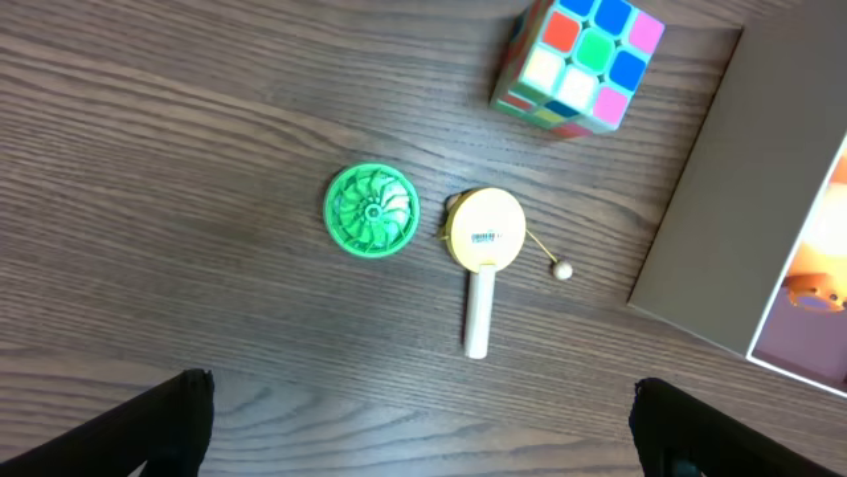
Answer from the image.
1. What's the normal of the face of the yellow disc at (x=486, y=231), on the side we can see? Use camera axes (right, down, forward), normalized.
[0.29, 0.15, -0.95]
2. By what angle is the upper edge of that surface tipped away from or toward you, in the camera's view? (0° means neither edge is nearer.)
toward by 9°
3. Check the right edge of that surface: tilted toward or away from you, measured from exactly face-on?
away
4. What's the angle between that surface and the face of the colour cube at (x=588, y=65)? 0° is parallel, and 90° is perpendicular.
10°
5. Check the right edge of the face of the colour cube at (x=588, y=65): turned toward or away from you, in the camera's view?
away
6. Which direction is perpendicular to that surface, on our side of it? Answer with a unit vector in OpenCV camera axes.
[0.12, 0.13, -0.98]
